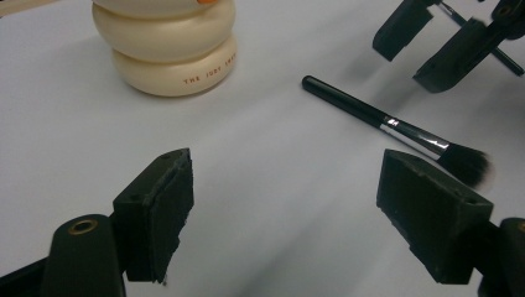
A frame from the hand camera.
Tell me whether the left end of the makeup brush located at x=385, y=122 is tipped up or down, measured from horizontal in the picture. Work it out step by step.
Ends: left x=302, y=79; right x=488, y=175
Result: Up

